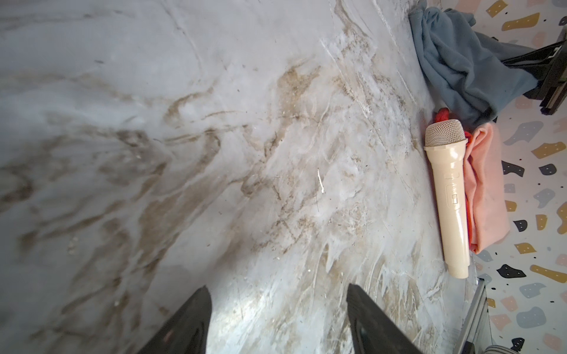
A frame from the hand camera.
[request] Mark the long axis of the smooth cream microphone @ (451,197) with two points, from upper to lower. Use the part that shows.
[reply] (443,121) and (459,278)
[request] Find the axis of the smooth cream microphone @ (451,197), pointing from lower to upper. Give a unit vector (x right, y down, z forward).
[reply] (-0.25, -0.96, -0.14)
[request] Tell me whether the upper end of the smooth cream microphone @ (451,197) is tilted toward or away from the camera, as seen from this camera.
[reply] toward
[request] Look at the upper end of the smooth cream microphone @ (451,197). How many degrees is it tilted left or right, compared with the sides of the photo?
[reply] left by 6°
